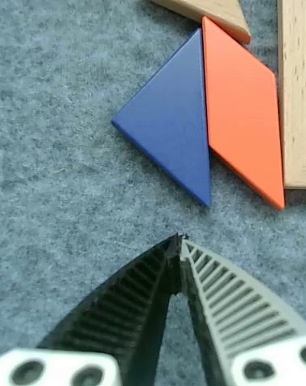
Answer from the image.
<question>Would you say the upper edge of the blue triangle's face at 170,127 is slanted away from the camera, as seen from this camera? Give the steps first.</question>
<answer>Normal (right, down, forward): (-0.13, -0.11, -0.98)
Result: Yes</answer>
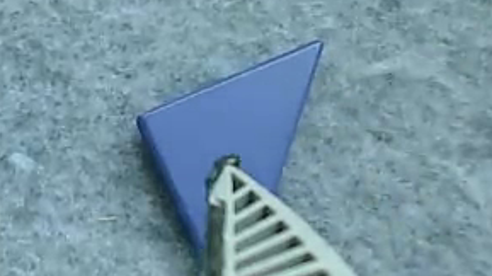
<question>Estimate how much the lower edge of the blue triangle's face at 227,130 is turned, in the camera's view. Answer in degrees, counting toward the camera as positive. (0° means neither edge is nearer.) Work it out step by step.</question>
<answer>Normal (right, down, forward): (0.20, -0.22, -0.95)
Result: 14</answer>
